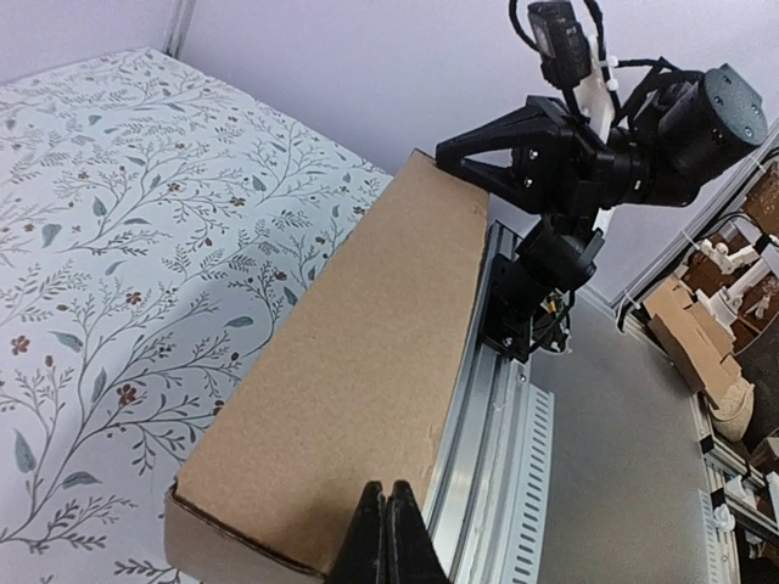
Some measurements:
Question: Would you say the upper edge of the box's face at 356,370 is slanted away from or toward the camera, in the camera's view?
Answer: Away.

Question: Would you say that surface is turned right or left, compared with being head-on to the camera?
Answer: Right.

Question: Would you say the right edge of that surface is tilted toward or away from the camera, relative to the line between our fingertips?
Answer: Away.

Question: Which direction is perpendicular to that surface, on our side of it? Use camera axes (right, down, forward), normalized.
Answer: x=0.34, y=-0.69, z=-0.64

